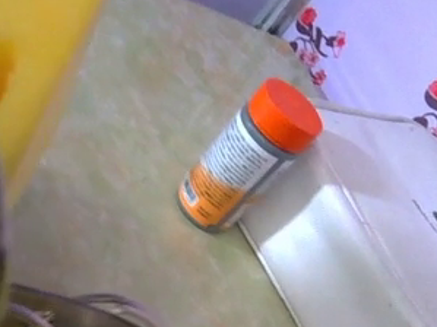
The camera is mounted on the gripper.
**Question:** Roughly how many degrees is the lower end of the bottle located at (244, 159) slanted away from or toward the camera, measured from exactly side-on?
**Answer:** 25° away from the camera

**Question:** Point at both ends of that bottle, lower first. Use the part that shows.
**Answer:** (191, 220) and (302, 93)

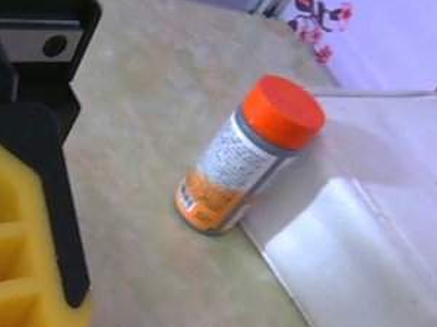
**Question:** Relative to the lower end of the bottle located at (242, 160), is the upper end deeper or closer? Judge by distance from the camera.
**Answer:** closer

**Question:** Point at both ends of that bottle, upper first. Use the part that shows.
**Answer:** (300, 86) and (190, 226)

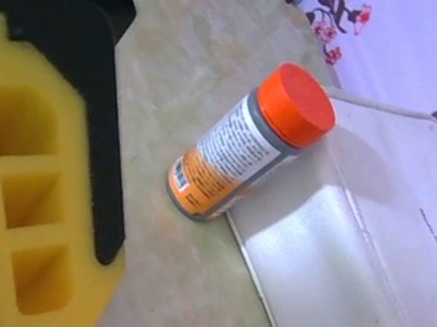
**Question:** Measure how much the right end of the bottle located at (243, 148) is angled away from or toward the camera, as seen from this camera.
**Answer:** 26° toward the camera

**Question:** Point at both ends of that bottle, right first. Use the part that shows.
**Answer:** (320, 85) and (175, 203)

